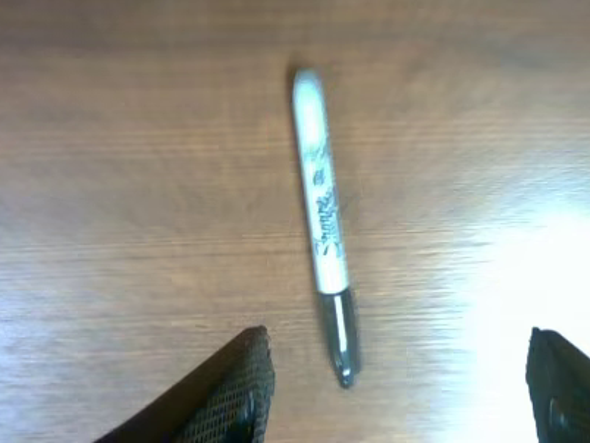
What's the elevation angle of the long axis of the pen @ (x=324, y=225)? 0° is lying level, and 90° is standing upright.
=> 3°
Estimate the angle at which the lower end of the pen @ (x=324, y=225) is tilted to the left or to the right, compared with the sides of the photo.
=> 8° to the right
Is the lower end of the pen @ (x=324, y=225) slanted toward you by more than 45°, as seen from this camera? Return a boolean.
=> False
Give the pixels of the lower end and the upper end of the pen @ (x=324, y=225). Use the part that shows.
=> (x=348, y=387) and (x=302, y=70)
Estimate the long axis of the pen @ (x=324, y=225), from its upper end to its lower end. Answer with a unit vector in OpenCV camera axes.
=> x=0.16, y=0.94, z=0.31
